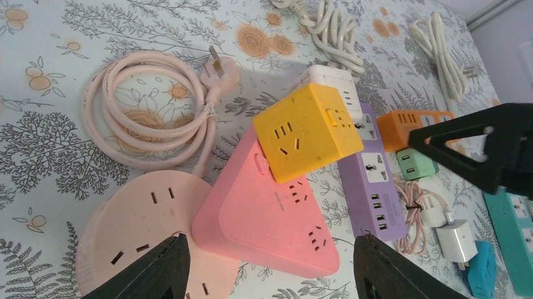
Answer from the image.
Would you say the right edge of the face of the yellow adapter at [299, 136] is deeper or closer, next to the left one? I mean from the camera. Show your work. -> Normal (right, down, forward): (-0.58, 0.10, -0.81)
Result: closer
